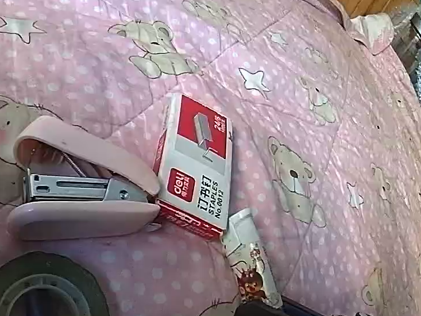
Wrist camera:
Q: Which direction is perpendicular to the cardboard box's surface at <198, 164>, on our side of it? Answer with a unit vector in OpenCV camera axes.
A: (0.56, -0.51, -0.65)
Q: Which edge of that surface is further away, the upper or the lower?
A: The upper edge.
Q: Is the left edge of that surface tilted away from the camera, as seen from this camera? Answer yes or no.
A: No.
